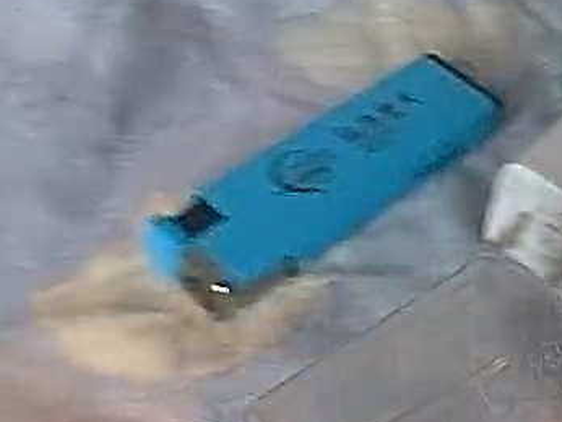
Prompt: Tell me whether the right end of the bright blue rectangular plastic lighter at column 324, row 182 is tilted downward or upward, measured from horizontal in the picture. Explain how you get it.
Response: Ends: right column 485, row 79; left column 164, row 287
Result: up

